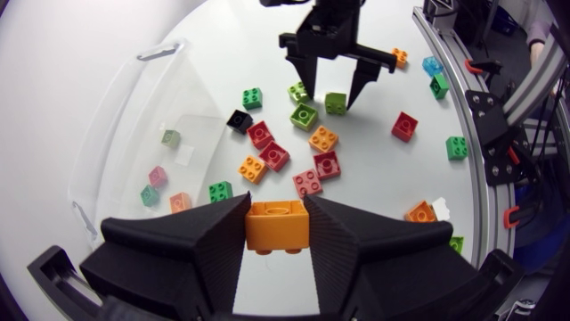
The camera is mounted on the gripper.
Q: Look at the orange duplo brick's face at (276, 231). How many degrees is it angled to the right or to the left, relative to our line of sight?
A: 0 degrees
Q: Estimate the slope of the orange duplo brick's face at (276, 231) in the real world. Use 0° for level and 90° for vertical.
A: 26 degrees
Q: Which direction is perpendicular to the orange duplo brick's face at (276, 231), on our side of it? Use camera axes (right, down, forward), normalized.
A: (0.04, 0.02, -1.00)
